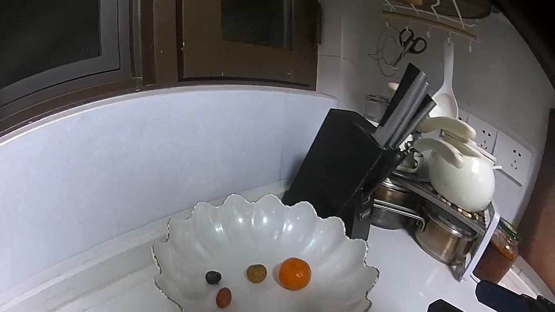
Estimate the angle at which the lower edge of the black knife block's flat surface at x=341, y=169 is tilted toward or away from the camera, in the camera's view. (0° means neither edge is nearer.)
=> 9° away.
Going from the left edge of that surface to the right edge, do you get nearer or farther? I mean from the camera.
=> Nearer.
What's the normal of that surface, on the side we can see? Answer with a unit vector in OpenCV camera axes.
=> [-0.69, 0.13, -0.72]
